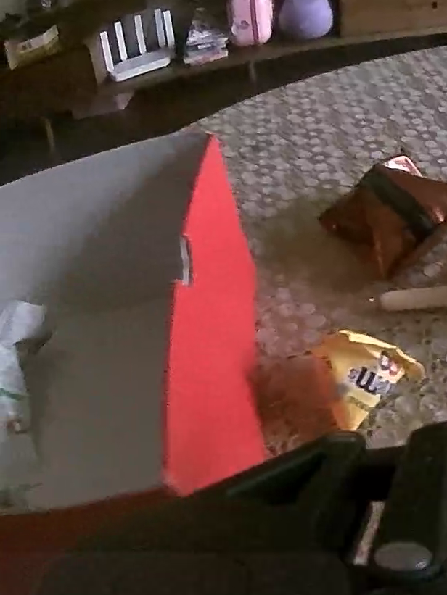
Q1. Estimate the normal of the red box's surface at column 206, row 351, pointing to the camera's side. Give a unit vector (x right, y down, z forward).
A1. x=0.95, y=-0.19, z=-0.25

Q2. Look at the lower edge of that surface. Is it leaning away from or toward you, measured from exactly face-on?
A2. Toward me.

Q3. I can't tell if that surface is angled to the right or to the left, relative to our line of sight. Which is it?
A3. To the right.

